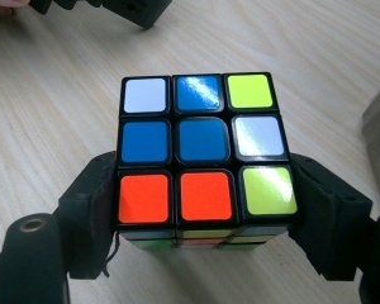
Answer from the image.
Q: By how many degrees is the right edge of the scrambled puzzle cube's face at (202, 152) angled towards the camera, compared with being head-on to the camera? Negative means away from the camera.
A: -4
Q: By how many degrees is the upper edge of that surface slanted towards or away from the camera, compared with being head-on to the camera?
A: 24° away from the camera.
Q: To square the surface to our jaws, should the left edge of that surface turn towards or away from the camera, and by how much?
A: Turn it 2° towards the camera.
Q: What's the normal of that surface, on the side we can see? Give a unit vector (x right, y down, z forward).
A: [0.03, -0.40, -0.92]
